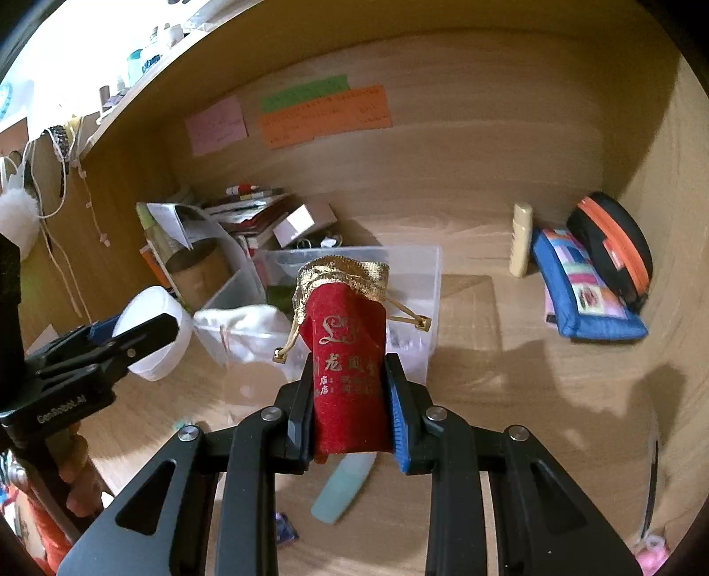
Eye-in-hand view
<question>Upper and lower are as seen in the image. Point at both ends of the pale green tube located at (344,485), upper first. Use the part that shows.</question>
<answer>(367,449) and (320,520)</answer>
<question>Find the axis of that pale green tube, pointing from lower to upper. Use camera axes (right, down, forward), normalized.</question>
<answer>x=0.50, y=-0.66, z=0.56</answer>
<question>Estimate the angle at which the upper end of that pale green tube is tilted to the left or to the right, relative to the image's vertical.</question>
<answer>Right by 34 deg.</answer>
